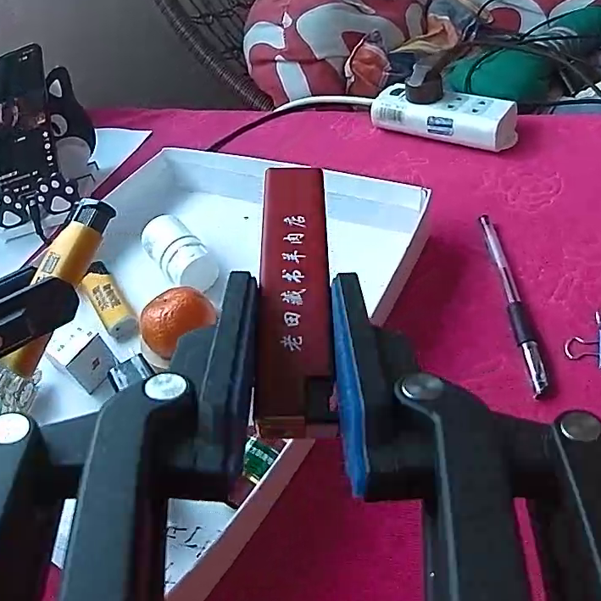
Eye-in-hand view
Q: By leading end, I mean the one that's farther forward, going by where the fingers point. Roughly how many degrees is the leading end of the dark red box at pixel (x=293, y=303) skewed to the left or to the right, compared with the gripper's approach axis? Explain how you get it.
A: Ends: upper (x=294, y=168); lower (x=292, y=437)
Axis, lower to upper (right, down, forward): x=0.00, y=-0.79, z=0.62
Fingers: x=-0.01, y=-0.52, z=0.85
Result: 0°.
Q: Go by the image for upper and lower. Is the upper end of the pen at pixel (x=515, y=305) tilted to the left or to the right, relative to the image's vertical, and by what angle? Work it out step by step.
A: Ends: upper (x=482, y=214); lower (x=544, y=396)
Result: 19° left.
